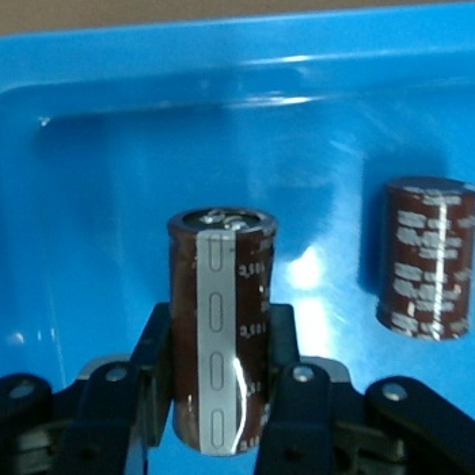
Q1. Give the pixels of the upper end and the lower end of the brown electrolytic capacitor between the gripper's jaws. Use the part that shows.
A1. <220, 208> and <220, 455>

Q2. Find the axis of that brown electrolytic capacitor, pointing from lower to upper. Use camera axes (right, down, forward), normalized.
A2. x=0.00, y=-0.98, z=-0.22

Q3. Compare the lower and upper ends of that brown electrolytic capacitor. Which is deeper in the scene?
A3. the lower end

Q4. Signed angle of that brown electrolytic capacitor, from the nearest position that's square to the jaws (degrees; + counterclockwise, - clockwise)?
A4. -1

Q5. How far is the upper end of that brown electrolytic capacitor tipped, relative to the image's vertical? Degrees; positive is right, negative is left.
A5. 0

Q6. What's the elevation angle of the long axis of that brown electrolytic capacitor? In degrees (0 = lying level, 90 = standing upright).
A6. 4 degrees

